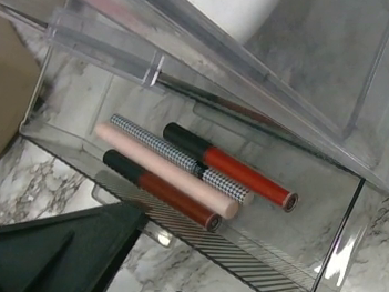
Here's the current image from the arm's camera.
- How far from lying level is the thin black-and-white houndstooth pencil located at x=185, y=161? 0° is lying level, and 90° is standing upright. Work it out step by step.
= Ends: right x=252, y=201; left x=111, y=117
Axis, left to right (right, down, forward): (0.65, 0.36, -0.66)
Up: (-0.61, -0.23, -0.75)
Result: 1 degree
